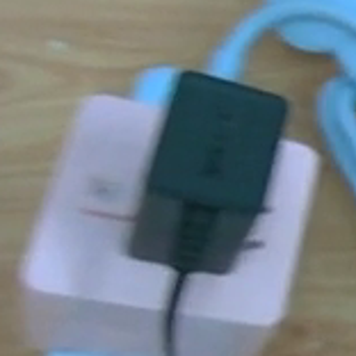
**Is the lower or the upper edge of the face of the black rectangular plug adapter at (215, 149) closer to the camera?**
The lower edge

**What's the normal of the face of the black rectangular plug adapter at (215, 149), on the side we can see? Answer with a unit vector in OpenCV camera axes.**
[0.10, -0.34, -0.94]

